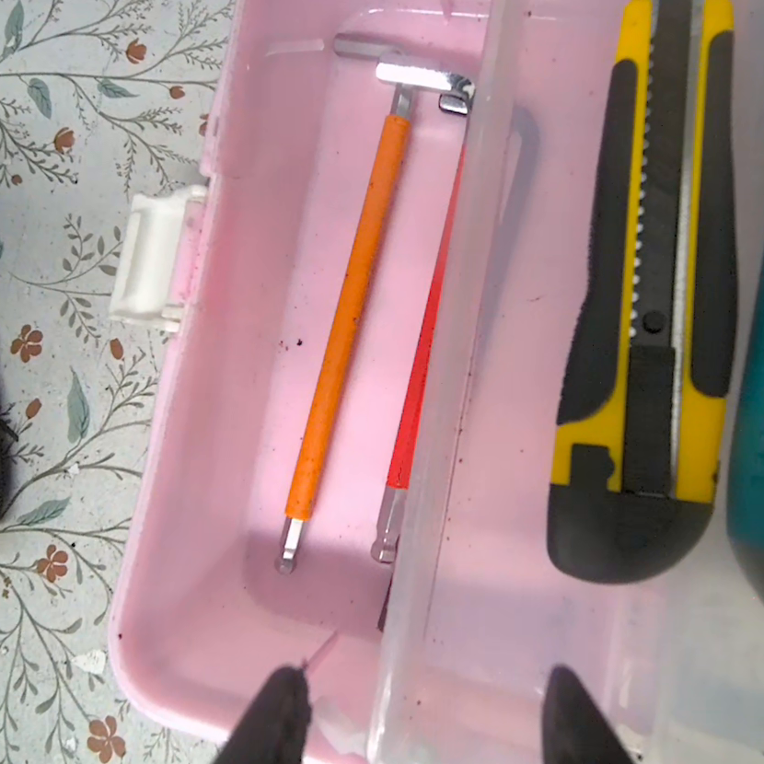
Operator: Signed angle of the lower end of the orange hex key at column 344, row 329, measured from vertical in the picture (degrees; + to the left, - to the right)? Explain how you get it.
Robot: Ends: lower column 281, row 572; upper column 407, row 86
Result: 15
